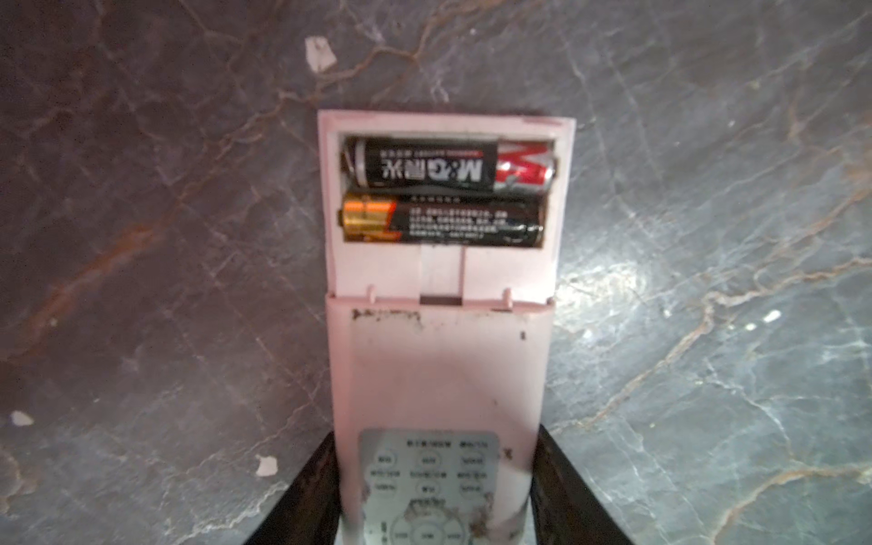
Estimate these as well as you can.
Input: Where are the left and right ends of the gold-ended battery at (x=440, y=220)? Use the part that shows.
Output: (x=338, y=218) and (x=543, y=223)
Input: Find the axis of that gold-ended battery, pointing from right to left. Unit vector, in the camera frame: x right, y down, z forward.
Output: (-1.00, -0.03, 0.01)
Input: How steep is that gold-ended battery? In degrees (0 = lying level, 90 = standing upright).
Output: 0 degrees
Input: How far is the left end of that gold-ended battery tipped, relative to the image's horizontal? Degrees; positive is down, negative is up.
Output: -1
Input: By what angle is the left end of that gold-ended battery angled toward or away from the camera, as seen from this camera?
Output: 0 degrees
